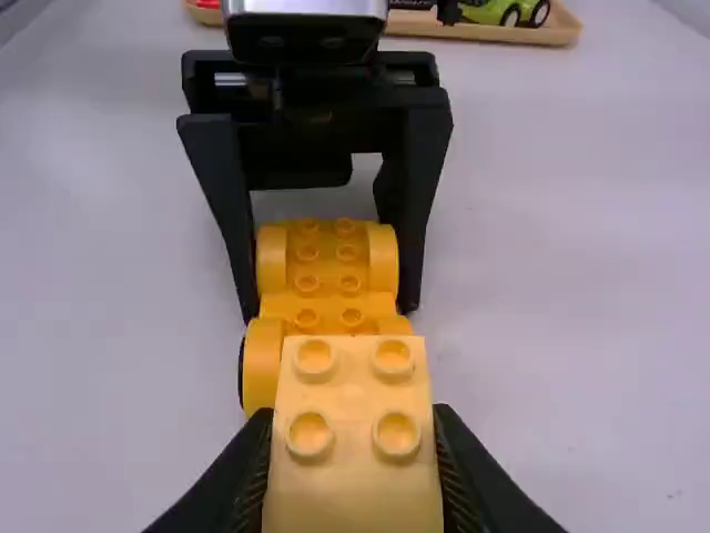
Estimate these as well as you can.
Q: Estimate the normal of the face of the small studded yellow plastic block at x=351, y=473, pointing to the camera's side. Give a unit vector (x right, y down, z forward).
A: x=0.04, y=-0.54, z=-0.84
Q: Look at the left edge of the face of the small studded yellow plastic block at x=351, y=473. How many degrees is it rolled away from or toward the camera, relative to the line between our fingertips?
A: toward the camera by 3 degrees
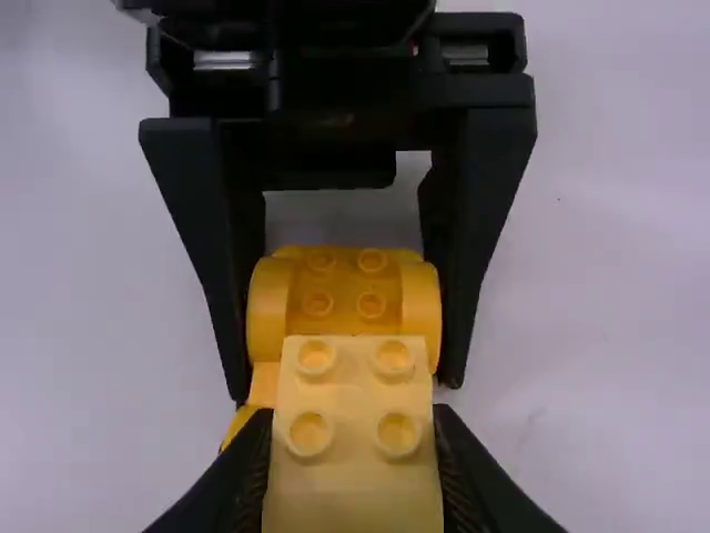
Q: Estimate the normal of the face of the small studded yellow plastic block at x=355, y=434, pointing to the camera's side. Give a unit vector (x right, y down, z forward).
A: x=0.01, y=-0.63, z=-0.78
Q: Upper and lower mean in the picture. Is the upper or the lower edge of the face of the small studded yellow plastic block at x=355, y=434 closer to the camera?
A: the lower edge
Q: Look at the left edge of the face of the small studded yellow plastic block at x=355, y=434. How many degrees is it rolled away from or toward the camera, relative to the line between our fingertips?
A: toward the camera by 2 degrees
